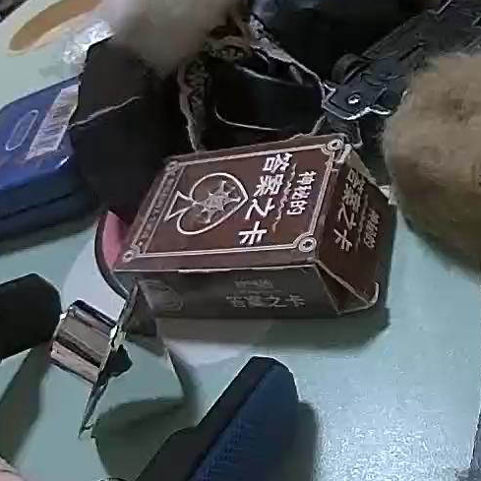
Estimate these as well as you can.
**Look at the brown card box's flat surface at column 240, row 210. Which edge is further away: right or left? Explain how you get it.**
Normal (right, down, forward): [-0.42, -0.61, -0.67]
Result: the left edge

